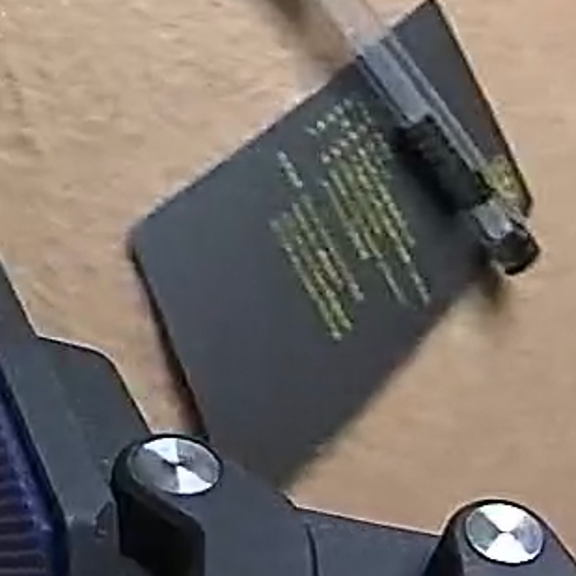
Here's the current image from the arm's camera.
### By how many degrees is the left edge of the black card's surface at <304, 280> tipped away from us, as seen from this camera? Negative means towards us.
-41

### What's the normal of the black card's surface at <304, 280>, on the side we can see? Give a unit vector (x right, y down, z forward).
[0.64, -0.15, -0.75]

